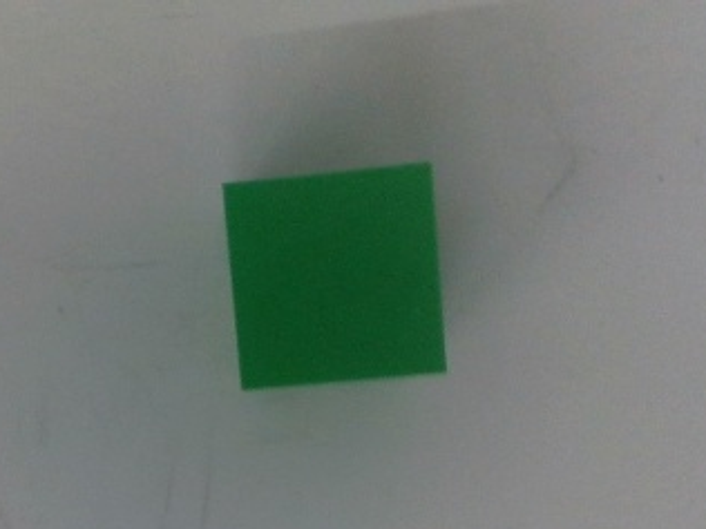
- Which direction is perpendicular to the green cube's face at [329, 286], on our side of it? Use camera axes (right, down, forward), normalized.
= (0.09, -0.05, -0.99)
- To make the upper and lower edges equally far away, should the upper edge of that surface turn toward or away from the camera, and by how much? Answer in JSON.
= {"turn": "toward", "degrees": 2}
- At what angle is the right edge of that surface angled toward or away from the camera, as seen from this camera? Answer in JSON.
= {"direction": "away", "degrees": 4}
